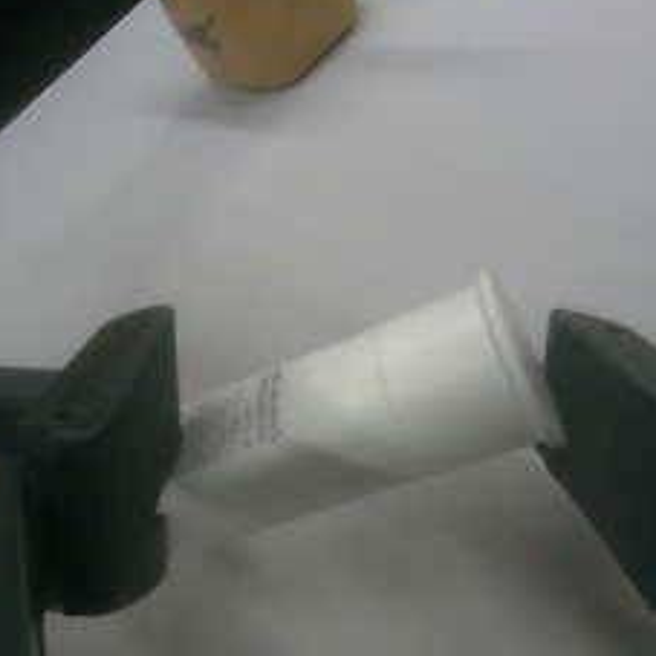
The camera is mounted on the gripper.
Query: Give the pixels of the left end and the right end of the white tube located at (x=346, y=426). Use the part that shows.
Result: (x=156, y=497) and (x=535, y=353)
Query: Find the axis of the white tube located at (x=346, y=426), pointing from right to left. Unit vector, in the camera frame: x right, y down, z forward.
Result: [-0.88, 0.39, 0.29]
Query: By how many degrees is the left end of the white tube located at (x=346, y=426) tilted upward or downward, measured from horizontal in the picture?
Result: 21° down
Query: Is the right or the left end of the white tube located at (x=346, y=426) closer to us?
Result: Right
